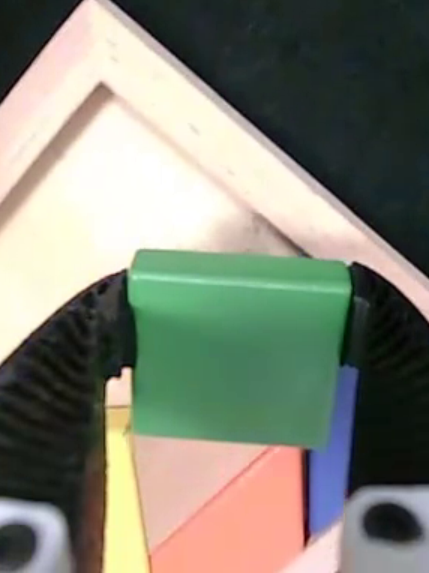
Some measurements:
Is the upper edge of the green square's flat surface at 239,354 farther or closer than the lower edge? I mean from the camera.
Closer.
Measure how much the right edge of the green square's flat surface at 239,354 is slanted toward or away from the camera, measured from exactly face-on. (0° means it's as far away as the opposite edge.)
Toward the camera by 3 degrees.
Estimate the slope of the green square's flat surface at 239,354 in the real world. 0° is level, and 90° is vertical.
6 degrees.
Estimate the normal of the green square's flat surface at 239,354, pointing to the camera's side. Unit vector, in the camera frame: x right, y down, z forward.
[-0.07, 0.49, -0.87]
